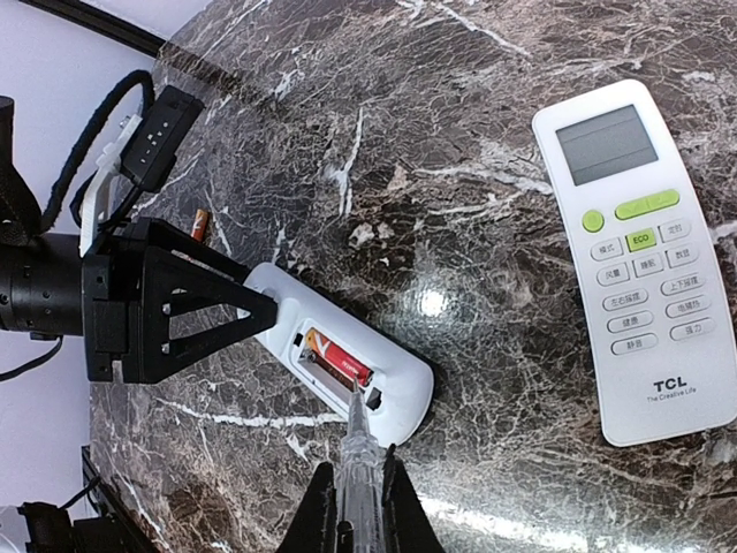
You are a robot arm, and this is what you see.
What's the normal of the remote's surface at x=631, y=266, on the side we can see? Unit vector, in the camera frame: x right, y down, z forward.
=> [-0.59, -0.16, -0.79]
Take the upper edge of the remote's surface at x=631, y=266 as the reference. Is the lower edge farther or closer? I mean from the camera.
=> Closer.
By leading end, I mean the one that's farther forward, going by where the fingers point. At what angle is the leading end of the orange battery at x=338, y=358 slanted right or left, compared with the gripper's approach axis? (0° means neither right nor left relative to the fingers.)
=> 44° left.
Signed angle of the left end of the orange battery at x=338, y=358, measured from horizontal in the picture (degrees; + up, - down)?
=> 36
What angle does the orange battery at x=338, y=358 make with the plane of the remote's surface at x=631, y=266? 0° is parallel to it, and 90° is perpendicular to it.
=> 0°.
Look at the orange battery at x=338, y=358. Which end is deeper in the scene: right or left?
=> Left.
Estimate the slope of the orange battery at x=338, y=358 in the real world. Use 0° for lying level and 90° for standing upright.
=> 1°.
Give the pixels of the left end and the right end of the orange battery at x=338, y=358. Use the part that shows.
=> x=306, y=334 and x=370, y=381
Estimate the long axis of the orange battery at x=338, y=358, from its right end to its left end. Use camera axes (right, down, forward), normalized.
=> [-0.71, -0.36, 0.60]
